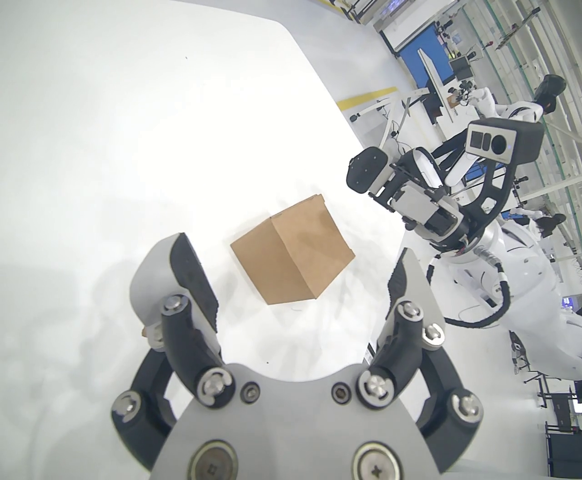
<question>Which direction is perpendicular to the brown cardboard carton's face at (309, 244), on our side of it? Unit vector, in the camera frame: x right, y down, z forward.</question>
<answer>[0.58, -0.26, -0.78]</answer>
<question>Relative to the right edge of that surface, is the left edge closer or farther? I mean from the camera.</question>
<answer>Closer</answer>
